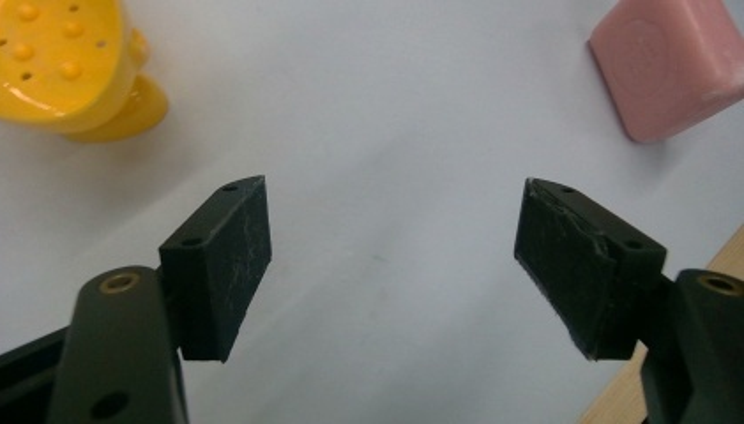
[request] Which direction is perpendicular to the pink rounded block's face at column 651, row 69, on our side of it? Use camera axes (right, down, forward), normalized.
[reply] x=-0.97, y=0.14, z=-0.19
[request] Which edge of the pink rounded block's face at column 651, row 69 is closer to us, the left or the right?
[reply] Right
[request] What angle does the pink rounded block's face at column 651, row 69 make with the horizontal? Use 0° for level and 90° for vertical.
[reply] 90°
